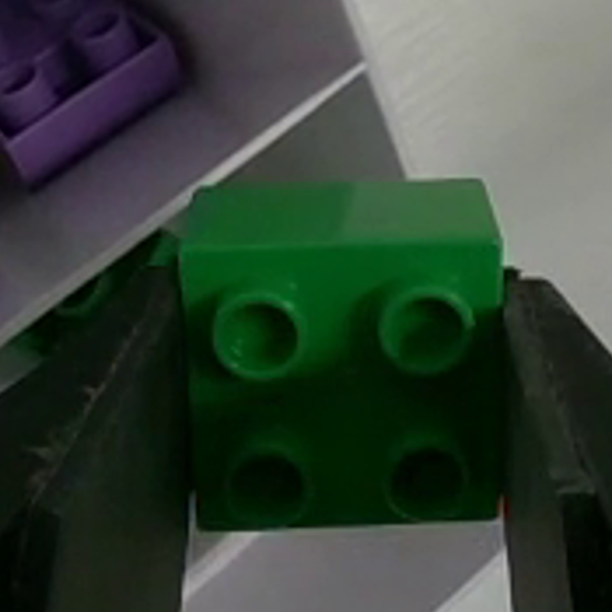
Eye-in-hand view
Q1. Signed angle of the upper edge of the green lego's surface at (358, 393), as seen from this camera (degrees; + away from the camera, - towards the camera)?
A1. -24

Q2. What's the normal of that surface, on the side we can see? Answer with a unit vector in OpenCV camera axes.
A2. (-0.02, 0.36, -0.93)

